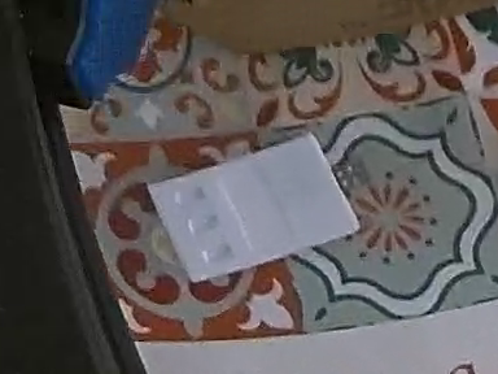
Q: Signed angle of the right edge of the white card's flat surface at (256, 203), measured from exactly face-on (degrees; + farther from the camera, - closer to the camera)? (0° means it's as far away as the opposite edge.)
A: -8
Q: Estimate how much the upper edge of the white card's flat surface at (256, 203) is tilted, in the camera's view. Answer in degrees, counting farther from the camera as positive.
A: -6
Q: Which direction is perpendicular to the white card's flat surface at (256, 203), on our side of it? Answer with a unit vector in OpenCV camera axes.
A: [-0.15, 0.08, -0.99]
